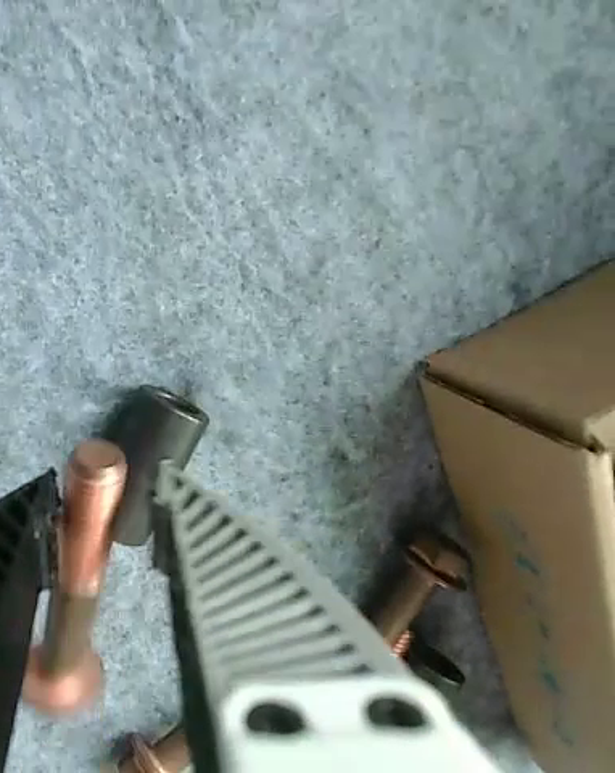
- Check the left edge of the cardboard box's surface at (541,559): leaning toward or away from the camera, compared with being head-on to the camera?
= Away.
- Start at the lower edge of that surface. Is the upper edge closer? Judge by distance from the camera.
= Yes.
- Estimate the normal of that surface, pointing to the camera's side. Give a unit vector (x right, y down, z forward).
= (-0.84, 0.45, -0.30)
